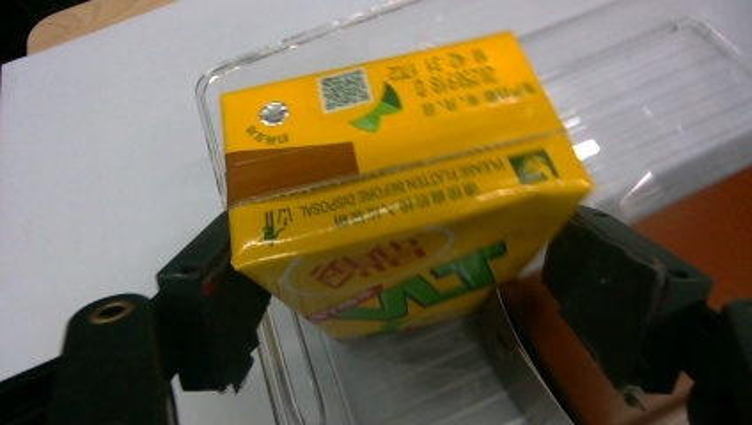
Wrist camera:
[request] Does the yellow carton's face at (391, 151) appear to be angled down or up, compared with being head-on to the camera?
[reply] Up
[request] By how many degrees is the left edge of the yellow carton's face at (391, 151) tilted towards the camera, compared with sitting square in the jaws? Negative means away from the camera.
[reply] -5
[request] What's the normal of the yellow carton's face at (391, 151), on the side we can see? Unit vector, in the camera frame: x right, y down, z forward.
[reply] (-0.08, -0.38, -0.92)
